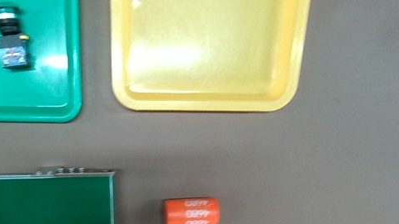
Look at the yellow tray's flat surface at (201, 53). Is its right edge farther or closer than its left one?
Farther.
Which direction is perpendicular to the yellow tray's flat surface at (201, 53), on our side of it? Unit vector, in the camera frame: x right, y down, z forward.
x=0.21, y=0.04, z=-0.98
